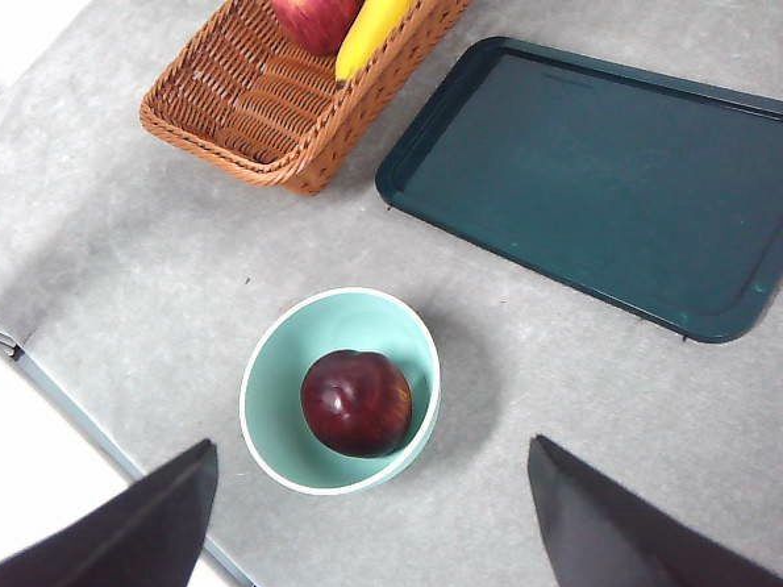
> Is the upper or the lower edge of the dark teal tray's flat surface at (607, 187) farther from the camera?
Upper
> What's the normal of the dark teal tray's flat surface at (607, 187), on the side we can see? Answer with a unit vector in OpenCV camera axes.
(-0.31, -0.45, -0.84)
